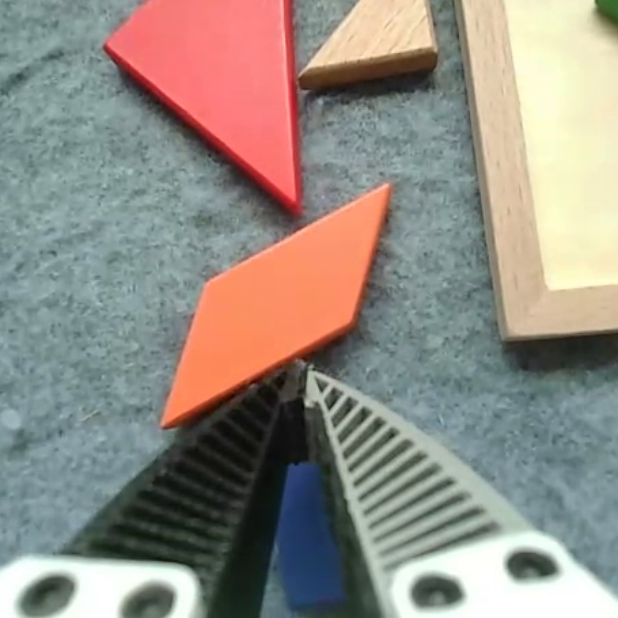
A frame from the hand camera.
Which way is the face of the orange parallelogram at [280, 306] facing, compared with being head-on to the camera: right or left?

Left

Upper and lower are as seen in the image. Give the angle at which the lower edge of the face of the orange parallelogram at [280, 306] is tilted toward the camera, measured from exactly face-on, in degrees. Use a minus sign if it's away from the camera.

12

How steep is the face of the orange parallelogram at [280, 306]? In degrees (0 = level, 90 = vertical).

2 deg

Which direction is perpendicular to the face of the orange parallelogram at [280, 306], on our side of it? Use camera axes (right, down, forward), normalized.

[-0.16, -0.20, -0.97]

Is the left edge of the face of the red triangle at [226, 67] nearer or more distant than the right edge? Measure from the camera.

More distant

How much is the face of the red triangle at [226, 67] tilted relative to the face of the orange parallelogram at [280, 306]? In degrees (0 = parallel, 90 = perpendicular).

1 deg

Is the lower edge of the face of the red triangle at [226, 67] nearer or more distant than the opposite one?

Nearer

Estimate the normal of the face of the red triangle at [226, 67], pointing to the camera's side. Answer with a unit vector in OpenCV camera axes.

[-0.14, -0.20, -0.97]

